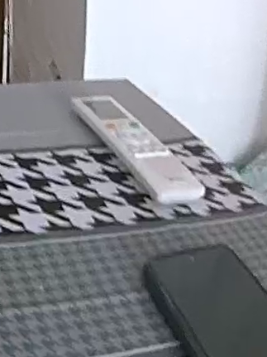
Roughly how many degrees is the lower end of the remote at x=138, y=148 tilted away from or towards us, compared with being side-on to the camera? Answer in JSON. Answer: {"direction": "towards", "degrees": 50}
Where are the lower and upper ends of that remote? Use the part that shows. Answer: x=195, y=209 and x=78, y=90
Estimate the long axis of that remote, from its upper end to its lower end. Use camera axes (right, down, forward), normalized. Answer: [0.47, 0.50, -0.73]
